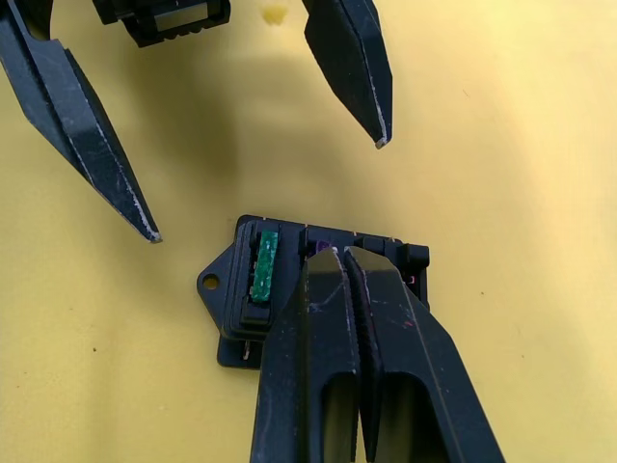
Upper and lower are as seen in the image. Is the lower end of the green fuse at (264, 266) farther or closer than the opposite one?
Closer.
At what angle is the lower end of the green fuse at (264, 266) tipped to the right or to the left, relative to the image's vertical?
9 degrees left.
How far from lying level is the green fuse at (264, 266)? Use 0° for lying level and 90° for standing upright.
2 degrees.
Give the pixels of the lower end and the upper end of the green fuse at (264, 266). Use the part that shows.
(258, 302) and (270, 231)
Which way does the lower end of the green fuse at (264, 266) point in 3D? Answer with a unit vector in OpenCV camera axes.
x=-0.12, y=0.92, z=-0.37
